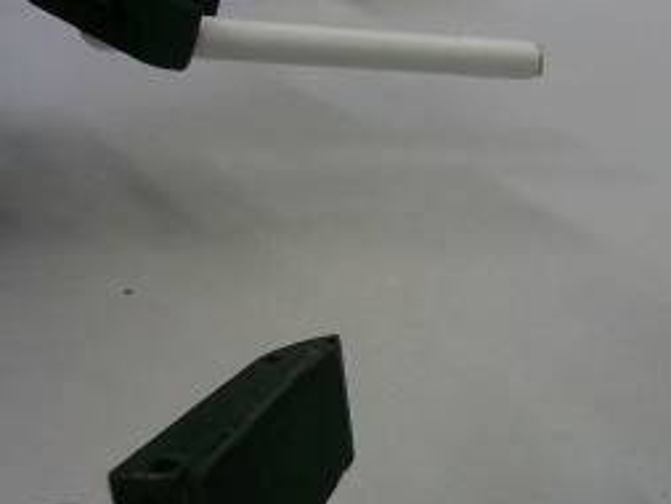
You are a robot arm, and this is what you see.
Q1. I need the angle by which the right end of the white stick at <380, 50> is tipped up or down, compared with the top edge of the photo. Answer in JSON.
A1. {"direction": "down", "degrees": 4}

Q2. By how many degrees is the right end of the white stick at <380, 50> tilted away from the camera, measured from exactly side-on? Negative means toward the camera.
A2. -14

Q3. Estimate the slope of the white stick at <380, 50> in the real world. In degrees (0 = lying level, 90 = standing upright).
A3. 4°.

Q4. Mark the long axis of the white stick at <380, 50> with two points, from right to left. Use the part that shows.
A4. <542, 62> and <191, 38>

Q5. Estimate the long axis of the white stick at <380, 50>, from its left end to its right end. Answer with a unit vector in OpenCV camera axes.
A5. (0.96, 0.03, -0.29)

